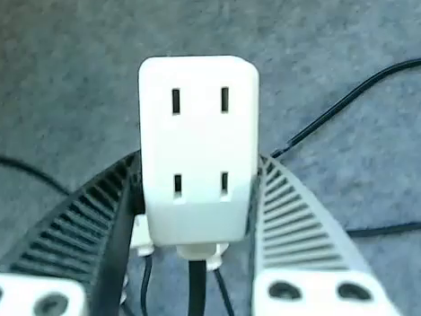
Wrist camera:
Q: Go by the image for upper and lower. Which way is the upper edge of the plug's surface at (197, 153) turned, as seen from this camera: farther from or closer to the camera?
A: closer
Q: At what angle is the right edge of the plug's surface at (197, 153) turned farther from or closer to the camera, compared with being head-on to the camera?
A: 0 deg
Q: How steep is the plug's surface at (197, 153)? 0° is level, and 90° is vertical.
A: 19 deg
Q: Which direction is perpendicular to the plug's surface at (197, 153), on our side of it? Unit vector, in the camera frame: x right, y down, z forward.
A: [0.02, 0.40, -0.92]
